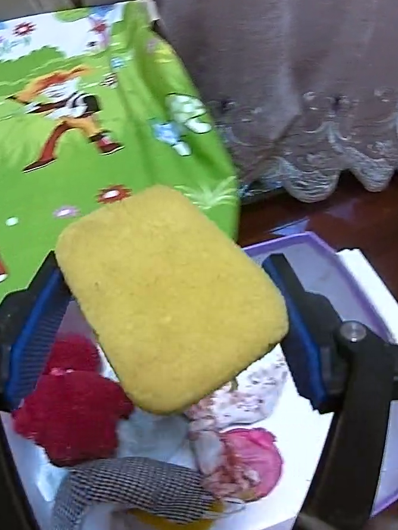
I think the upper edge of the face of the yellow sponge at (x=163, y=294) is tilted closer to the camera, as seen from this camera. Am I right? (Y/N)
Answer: N
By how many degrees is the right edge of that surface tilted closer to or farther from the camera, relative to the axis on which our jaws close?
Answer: closer to the camera by 5°
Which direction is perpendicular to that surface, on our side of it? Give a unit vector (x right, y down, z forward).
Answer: [-0.02, -0.52, -0.85]
